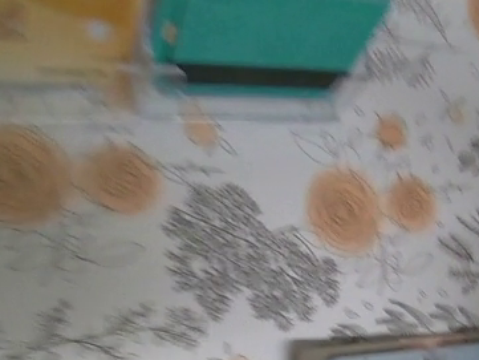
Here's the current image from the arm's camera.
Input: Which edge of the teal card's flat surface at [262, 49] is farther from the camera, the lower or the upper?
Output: lower
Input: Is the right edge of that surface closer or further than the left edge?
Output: further
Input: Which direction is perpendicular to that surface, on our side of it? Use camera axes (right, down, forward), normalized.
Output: x=0.25, y=0.80, z=-0.54
